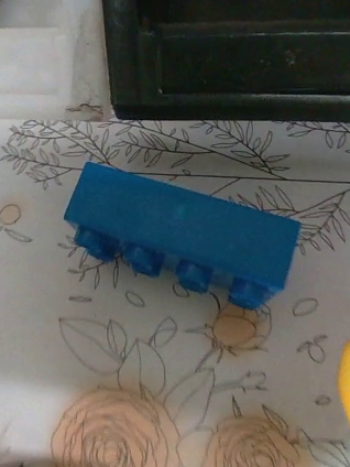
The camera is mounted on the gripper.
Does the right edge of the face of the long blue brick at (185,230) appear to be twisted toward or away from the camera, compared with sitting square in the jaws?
toward
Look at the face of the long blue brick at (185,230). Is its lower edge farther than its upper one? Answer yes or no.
no
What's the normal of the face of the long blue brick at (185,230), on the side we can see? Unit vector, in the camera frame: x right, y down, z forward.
(-0.08, -0.22, -0.97)
